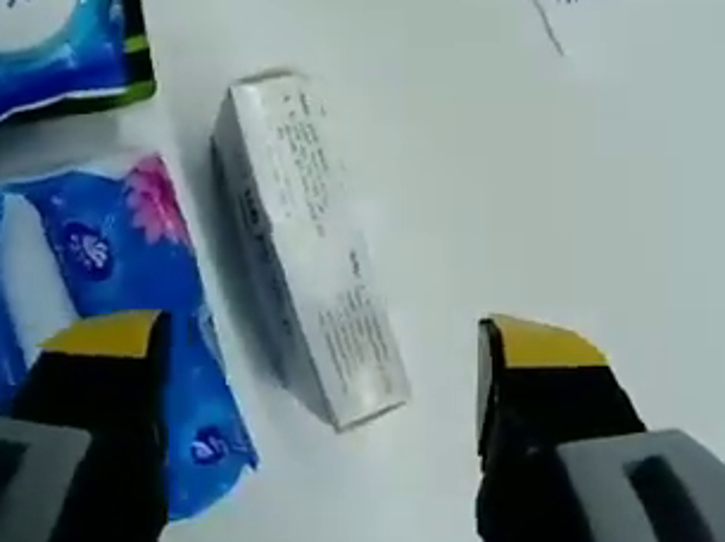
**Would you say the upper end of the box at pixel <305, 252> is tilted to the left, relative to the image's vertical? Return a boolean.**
True

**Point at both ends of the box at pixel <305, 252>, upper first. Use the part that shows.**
<247, 79> and <368, 420>

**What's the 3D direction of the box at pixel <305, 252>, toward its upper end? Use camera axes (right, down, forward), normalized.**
[-0.34, -0.94, -0.09]

